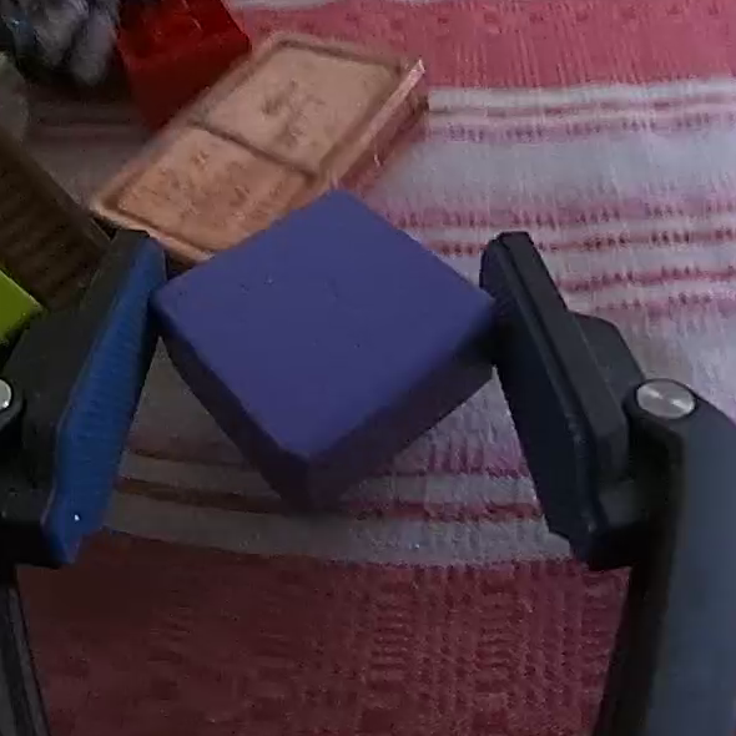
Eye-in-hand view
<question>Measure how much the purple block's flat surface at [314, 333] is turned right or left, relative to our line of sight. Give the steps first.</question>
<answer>Normal (right, down, forward): [-0.01, -0.52, -0.85]
Result: Left by 4°</answer>
